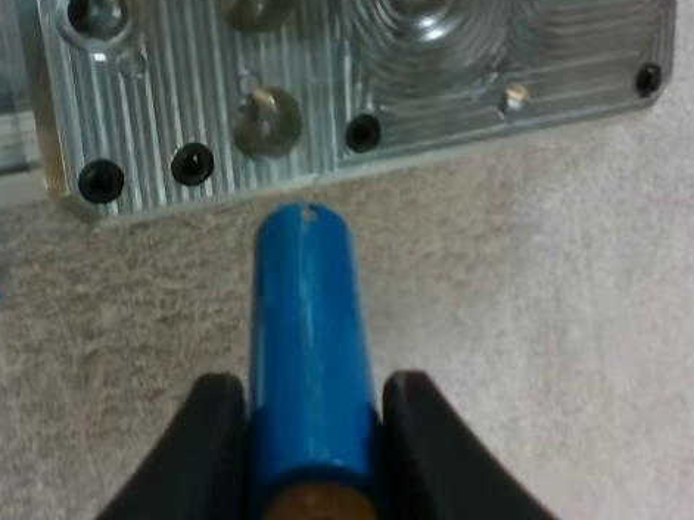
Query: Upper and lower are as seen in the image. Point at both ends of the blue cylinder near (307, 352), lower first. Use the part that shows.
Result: (319, 511) and (296, 205)
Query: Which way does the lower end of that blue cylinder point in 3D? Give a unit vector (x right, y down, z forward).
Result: (0.08, 0.52, -0.85)
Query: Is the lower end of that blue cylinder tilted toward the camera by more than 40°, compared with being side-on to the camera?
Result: Yes.
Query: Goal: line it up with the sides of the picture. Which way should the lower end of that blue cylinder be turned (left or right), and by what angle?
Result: Turn it 4° left.
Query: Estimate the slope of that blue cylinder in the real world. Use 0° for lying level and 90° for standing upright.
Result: 64°.
